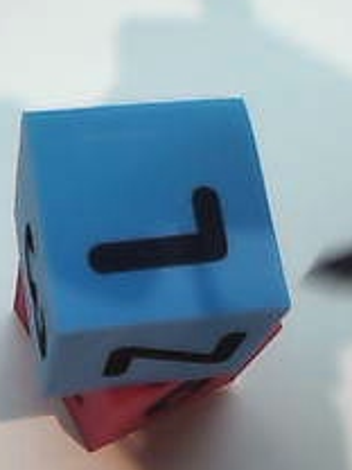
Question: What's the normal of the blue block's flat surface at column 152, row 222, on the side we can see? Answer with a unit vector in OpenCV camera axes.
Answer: (0.19, -0.39, -0.90)

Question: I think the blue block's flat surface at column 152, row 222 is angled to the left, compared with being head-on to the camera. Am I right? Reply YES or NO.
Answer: NO

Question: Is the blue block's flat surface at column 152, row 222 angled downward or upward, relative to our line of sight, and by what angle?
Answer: up by 24 degrees

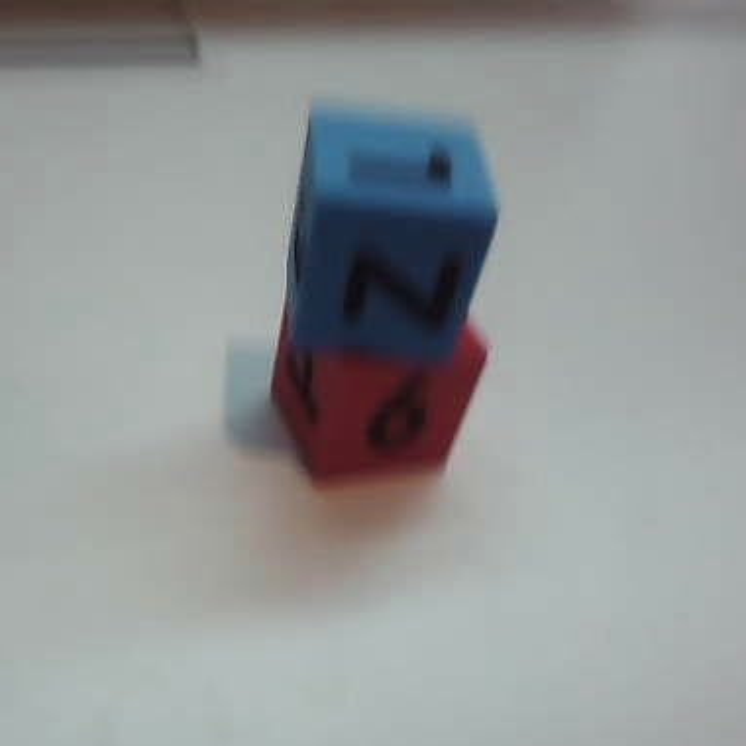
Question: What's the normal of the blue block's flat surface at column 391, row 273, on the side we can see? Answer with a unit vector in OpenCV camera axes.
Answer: (0.07, 0.63, -0.78)

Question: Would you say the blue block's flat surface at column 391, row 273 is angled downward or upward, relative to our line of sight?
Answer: down

